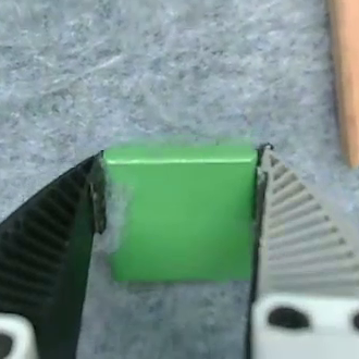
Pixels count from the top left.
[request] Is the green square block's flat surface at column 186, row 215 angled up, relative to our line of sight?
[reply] No.
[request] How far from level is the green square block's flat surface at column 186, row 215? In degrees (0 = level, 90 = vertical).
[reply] 1°.
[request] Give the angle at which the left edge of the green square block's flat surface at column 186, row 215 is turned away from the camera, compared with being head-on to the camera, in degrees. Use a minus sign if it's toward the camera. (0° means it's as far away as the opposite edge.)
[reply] -2
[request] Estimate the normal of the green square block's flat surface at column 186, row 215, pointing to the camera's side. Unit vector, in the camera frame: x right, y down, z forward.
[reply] (0.01, 0.54, -0.84)
